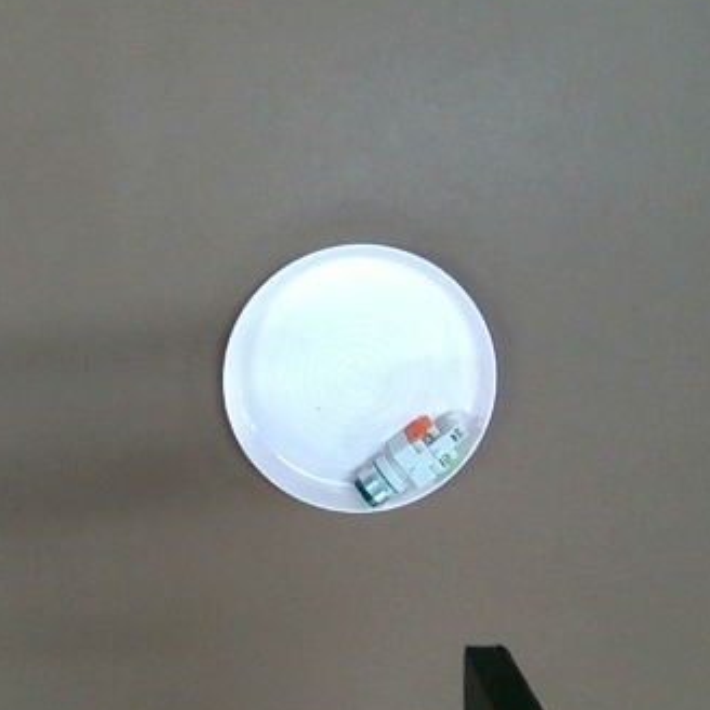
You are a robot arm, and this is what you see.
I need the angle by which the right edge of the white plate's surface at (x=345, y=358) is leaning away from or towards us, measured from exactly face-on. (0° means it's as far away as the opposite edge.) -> 4° away from us
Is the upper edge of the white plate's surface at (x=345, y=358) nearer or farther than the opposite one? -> nearer
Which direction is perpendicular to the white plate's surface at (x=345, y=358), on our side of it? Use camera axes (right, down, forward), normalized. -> (0.08, 0.16, -0.98)
